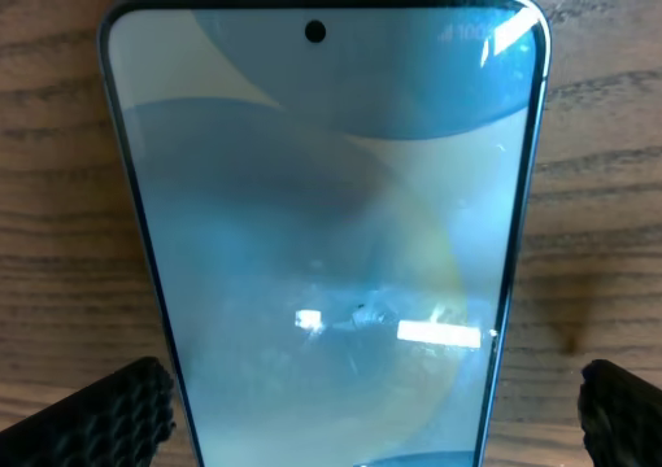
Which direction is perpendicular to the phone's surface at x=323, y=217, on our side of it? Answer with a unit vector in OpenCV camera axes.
(-0.09, 0.41, -0.91)
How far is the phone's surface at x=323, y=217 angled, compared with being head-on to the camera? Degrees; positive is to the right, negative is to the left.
-7
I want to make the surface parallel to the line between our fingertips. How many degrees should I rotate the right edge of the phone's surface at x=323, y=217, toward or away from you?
turn it 1° away from me
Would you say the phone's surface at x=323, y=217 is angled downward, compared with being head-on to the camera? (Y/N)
Y
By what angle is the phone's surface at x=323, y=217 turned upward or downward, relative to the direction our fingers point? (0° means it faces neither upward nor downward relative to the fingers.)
2° up
